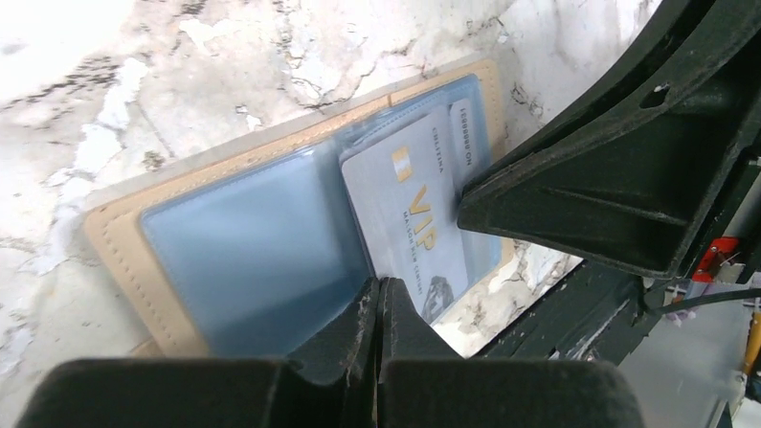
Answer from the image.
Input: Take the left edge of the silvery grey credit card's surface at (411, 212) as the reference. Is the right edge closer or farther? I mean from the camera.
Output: farther
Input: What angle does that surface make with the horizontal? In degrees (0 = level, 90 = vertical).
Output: 3°
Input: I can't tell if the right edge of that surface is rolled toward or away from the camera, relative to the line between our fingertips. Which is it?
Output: away from the camera
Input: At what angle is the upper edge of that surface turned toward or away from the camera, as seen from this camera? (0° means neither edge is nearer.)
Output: 10° toward the camera
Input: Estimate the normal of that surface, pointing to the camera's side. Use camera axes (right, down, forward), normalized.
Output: x=0.62, y=0.13, z=-0.78
